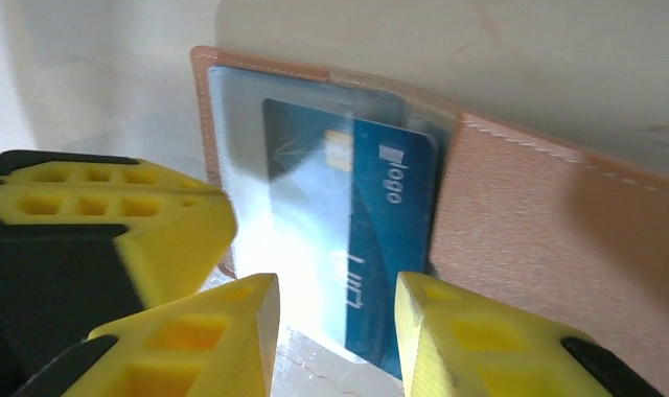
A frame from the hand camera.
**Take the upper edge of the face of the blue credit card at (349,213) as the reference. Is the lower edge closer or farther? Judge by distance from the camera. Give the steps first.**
Normal (right, down, forward): x=-0.57, y=0.42, z=-0.71
Result: farther

